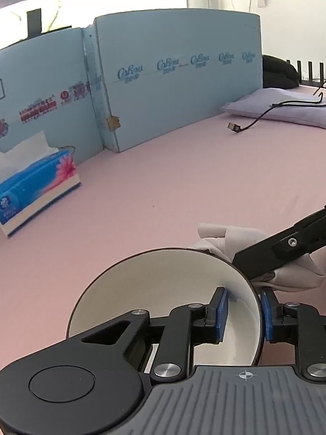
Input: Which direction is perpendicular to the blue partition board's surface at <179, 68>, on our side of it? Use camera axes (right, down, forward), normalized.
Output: x=0.58, y=0.34, z=-0.74
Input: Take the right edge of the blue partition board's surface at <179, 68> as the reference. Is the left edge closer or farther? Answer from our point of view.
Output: Closer.
